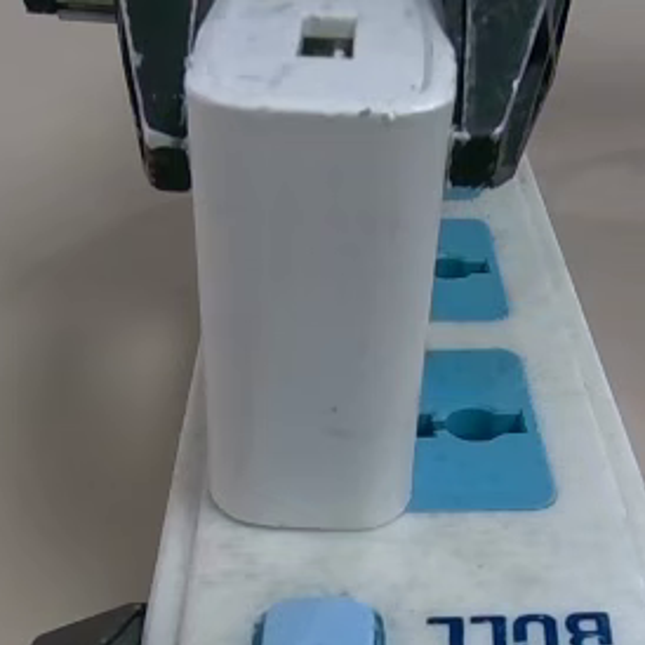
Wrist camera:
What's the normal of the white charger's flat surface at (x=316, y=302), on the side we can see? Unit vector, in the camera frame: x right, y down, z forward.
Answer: [-0.07, 0.53, -0.84]
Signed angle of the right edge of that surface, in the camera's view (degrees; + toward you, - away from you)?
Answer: 5
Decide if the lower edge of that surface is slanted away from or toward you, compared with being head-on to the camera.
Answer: Away from me.
